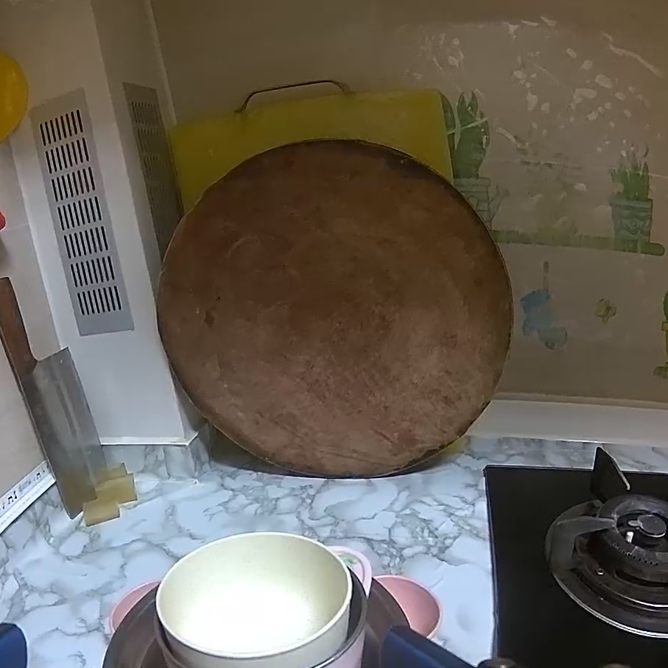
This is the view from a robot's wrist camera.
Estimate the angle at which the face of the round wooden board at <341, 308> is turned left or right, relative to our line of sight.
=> 5 degrees left
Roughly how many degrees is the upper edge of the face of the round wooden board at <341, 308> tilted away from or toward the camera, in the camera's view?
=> 15 degrees toward
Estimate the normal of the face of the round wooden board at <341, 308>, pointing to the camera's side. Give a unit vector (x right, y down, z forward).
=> (-0.09, 0.31, -0.95)
